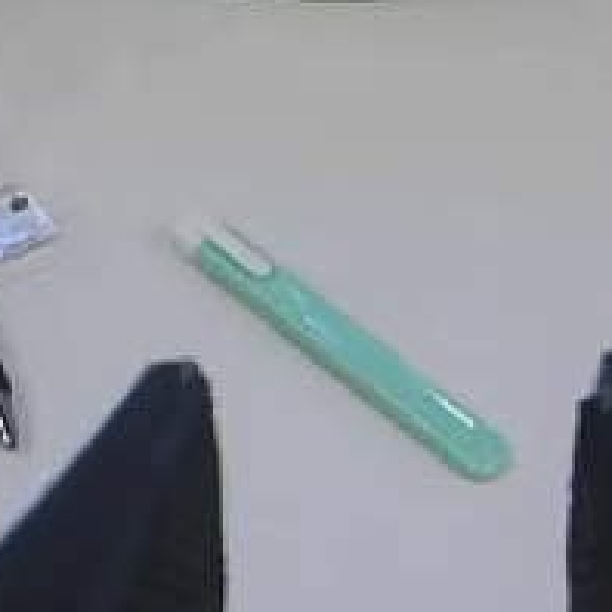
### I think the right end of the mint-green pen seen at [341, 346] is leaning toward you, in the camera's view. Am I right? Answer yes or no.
Yes.

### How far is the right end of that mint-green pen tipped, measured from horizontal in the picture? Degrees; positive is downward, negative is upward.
39

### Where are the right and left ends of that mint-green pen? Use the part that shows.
[502, 476] and [183, 219]

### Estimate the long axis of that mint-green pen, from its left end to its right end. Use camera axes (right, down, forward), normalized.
[0.72, 0.57, -0.40]

